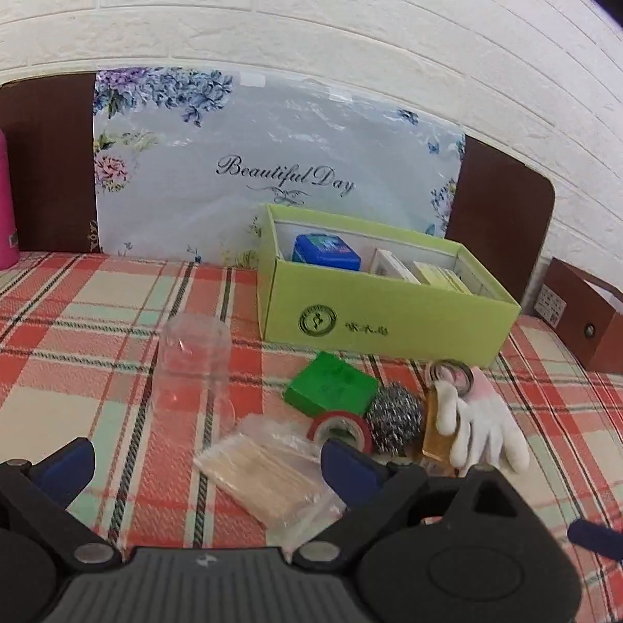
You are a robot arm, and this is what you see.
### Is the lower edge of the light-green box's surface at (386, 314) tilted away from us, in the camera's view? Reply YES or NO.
YES

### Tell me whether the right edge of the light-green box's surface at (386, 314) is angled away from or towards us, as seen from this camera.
Away from us.

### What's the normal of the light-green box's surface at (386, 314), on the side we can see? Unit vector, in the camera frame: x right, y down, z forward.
(0.12, 0.56, -0.82)

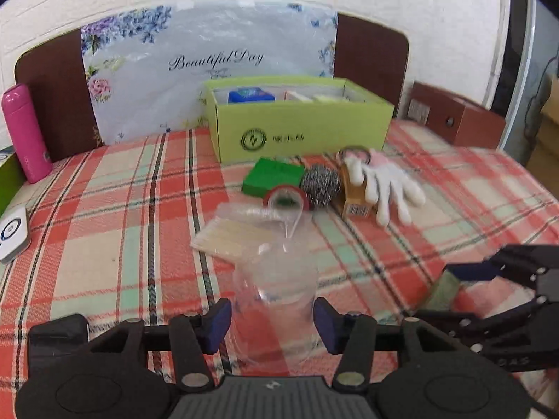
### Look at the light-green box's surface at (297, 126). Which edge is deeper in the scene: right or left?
The right edge.

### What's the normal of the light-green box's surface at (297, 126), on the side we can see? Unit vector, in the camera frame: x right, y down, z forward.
(0.30, 0.65, -0.69)

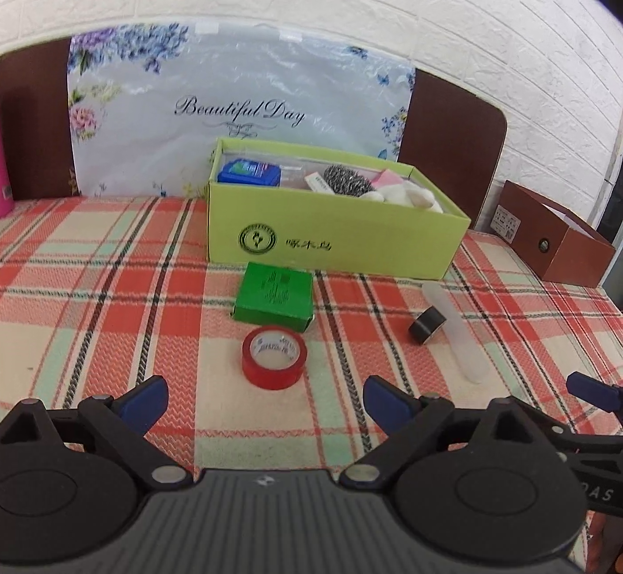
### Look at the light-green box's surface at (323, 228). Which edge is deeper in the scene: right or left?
The right edge.

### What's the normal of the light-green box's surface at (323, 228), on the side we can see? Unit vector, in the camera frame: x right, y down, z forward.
(0.16, 0.67, -0.72)

